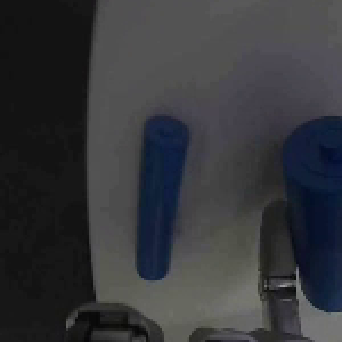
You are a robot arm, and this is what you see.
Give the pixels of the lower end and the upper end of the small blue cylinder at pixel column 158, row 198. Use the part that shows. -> column 151, row 279 and column 169, row 117
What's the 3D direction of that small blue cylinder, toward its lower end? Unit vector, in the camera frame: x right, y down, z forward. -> [-0.14, 0.84, 0.52]
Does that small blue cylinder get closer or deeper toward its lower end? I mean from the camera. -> deeper
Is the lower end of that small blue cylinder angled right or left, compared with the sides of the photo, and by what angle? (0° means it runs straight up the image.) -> left by 6 degrees
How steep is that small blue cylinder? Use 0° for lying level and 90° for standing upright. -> 1 degree
